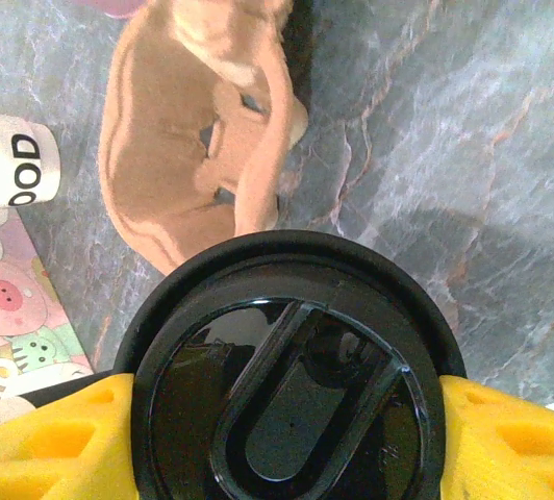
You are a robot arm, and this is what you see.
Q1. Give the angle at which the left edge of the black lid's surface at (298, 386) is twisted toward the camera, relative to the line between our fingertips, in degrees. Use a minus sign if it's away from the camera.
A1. -4

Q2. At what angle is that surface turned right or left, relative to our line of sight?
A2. left by 4 deg

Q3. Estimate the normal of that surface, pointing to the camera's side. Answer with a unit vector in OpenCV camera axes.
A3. (-0.12, 0.07, -0.99)

